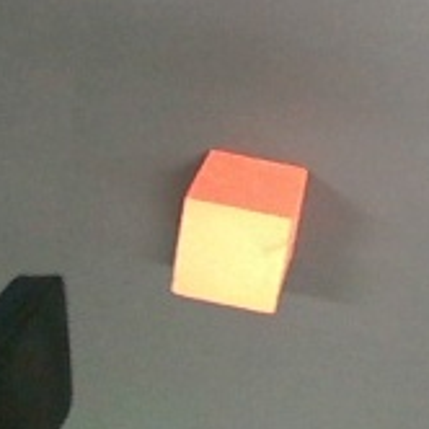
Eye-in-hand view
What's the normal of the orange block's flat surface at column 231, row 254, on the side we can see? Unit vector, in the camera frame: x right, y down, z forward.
[-0.17, 0.47, -0.86]
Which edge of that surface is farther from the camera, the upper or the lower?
lower
